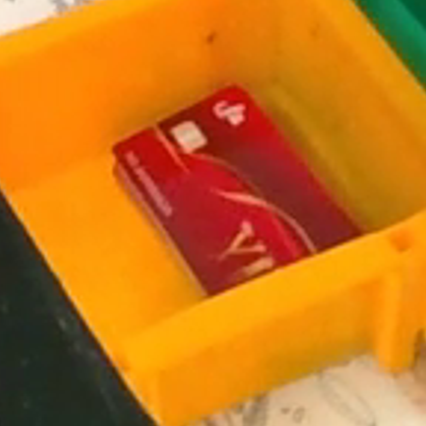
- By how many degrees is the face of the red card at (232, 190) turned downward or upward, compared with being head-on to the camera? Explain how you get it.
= Normal (right, down, forward): (-0.02, -0.47, -0.88)
Result: 29 degrees up
